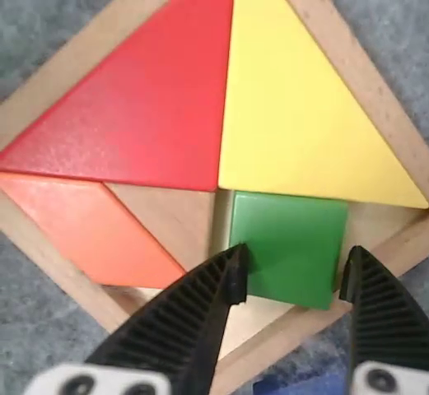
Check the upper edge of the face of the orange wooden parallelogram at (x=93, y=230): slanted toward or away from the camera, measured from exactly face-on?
Toward.
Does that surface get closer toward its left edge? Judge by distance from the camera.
Nope.
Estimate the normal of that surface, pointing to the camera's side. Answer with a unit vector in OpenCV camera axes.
(-0.11, 0.27, -0.96)
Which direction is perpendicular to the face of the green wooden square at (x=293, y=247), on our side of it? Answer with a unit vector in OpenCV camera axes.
(-0.17, 0.21, -0.96)
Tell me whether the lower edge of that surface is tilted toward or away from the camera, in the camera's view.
Away.
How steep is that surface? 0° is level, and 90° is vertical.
5 deg.
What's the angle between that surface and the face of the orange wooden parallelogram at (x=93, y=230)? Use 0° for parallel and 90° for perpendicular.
5 deg.
